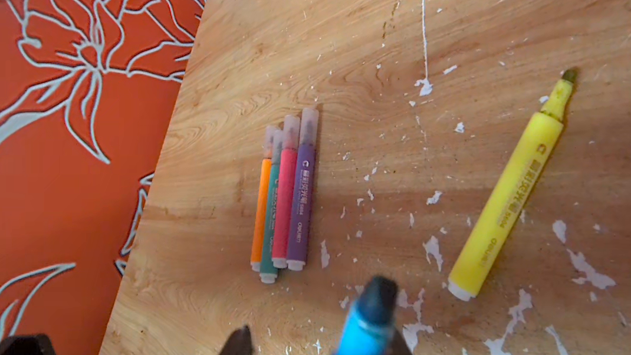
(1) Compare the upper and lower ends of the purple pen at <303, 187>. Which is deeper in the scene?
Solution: The upper end.
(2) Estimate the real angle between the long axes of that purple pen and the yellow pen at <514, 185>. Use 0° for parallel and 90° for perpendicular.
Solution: 37°.
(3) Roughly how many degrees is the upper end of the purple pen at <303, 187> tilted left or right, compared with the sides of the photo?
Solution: 5° right.
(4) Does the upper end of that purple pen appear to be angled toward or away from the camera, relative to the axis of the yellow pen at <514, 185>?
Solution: Away from the camera.
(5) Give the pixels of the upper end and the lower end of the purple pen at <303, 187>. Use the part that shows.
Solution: <311, 108> and <295, 270>
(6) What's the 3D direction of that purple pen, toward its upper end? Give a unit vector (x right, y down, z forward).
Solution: (0.08, -0.94, 0.34)
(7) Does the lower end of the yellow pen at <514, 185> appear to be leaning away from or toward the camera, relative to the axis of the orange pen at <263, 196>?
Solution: Away from the camera.
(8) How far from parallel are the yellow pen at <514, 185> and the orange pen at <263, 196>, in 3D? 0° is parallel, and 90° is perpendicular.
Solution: 42°.
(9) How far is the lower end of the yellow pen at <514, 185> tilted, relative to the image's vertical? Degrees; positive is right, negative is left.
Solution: -28
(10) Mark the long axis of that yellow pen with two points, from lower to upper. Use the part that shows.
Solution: <455, 296> and <575, 68>
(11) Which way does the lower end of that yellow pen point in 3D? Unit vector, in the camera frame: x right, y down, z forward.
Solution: (-0.47, 0.87, 0.15)
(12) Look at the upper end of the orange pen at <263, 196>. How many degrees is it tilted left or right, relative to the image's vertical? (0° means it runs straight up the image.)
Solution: 6° right.
